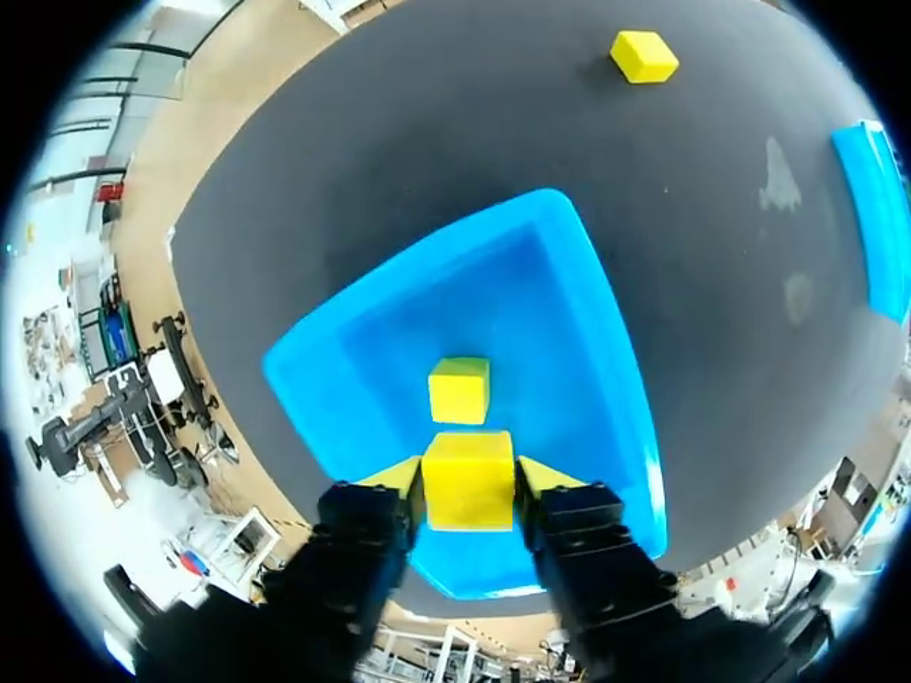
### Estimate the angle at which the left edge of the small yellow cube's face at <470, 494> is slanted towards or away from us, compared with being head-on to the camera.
Away by 4°.

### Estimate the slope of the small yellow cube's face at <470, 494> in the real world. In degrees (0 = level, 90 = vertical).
16°.

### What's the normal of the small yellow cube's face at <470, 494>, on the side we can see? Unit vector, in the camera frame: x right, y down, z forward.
x=-0.11, y=0.02, z=-0.99

